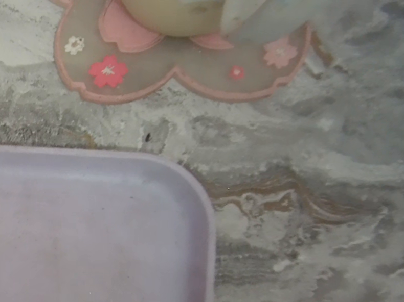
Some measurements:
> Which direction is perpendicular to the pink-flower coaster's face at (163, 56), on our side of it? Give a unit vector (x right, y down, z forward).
x=0.44, y=-0.42, z=-0.79
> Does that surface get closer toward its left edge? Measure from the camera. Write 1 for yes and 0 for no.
1
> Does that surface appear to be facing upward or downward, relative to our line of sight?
Upward
